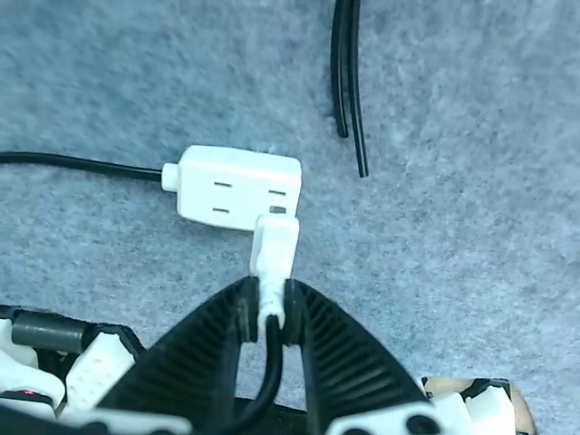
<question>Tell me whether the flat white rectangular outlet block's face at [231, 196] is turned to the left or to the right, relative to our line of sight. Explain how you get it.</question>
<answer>Normal (right, down, forward): x=-0.09, y=0.42, z=-0.90
Result: to the left</answer>
